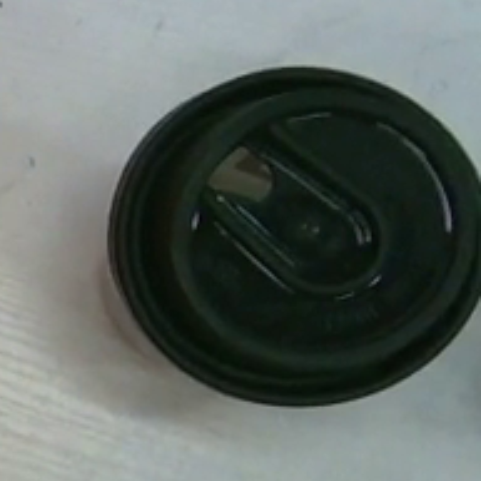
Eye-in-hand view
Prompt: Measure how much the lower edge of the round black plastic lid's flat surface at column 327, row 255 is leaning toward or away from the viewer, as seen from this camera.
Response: 8 deg toward the viewer

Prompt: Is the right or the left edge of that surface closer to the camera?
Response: The left edge

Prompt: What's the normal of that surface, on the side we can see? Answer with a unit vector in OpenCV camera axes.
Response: [0.26, -0.15, -0.95]

